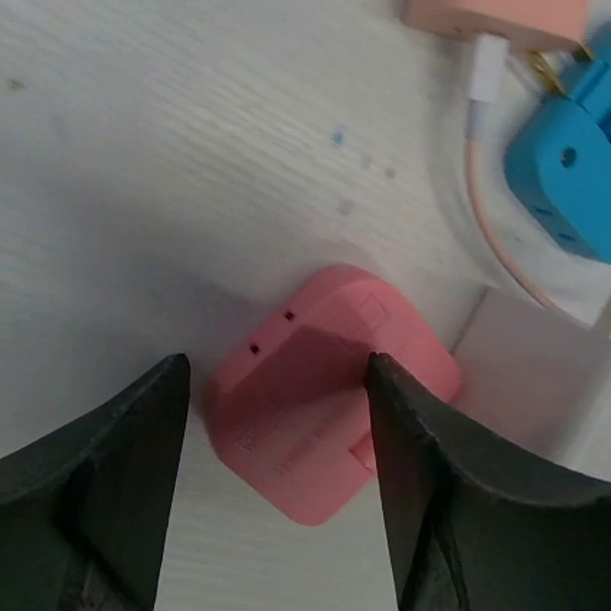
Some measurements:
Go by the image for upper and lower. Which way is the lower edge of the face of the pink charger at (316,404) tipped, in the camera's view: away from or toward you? Away.
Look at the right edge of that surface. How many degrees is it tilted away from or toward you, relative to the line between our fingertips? Away by 16°.
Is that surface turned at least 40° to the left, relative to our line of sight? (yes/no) No.
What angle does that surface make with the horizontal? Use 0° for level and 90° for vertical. 2°.
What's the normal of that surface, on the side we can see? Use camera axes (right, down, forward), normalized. [0.29, 0.28, -0.92]
